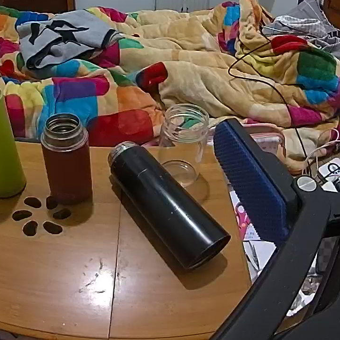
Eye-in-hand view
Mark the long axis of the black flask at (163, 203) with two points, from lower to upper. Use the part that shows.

(210, 259) and (117, 145)

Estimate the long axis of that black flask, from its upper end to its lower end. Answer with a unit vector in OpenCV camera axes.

(0.58, 0.63, -0.52)

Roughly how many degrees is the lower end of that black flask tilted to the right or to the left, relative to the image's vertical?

To the right by 40 degrees

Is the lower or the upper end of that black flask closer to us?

The lower end

